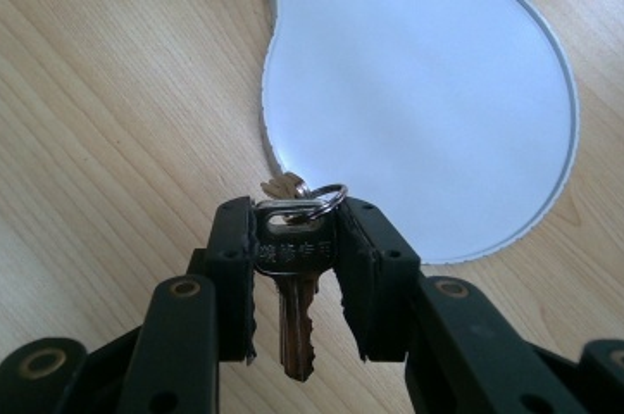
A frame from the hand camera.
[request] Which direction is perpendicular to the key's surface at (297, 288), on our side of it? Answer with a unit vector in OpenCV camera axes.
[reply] [0.17, 0.00, -0.99]
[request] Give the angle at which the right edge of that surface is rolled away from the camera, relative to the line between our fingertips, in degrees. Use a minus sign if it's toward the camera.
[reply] 2
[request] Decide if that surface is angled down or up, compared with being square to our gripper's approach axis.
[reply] up
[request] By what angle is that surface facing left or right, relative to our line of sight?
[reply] right by 8°
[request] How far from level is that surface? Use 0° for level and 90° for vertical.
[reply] 6°
